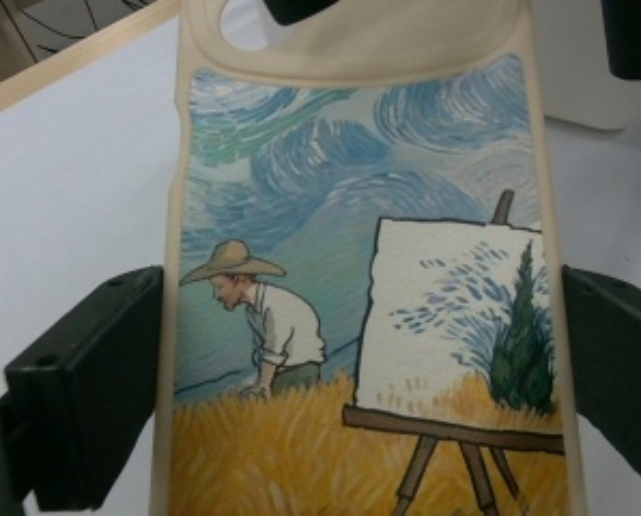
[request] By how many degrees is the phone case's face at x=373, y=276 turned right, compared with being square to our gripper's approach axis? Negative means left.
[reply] -1
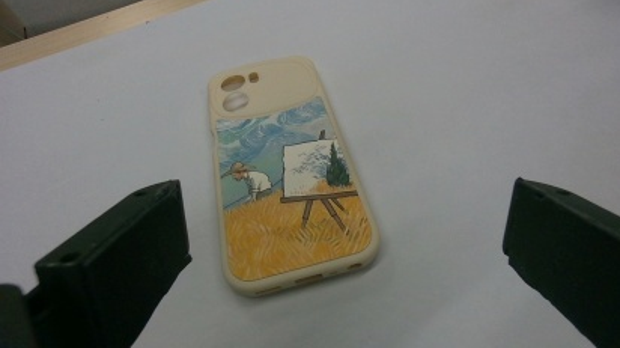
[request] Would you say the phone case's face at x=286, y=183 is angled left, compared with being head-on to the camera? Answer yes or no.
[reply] yes
